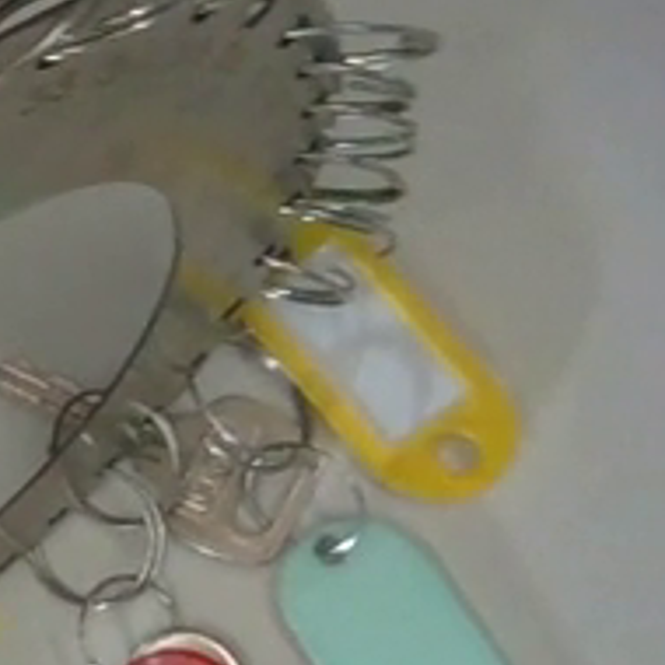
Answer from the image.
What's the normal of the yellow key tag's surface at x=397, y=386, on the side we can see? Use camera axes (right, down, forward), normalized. x=0.03, y=-0.16, z=-0.99
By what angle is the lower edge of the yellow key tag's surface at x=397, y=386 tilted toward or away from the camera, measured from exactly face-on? 7° toward the camera
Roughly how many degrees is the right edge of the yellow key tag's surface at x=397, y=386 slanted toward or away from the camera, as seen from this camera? 4° away from the camera
